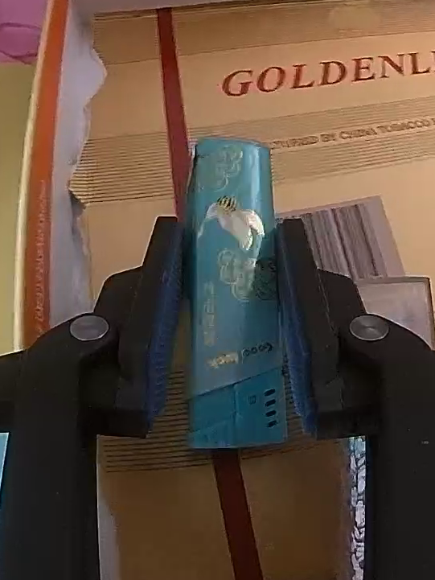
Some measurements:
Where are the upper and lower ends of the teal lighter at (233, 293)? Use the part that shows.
(226, 137) and (239, 448)
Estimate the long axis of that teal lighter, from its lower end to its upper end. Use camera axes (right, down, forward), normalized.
x=-0.03, y=-0.96, z=0.26
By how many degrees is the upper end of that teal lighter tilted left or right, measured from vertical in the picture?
left by 2 degrees
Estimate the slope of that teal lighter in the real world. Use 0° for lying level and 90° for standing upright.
4 degrees
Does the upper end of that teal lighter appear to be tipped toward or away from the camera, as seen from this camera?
away from the camera
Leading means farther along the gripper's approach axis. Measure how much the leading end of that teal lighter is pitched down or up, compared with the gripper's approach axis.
up by 38 degrees
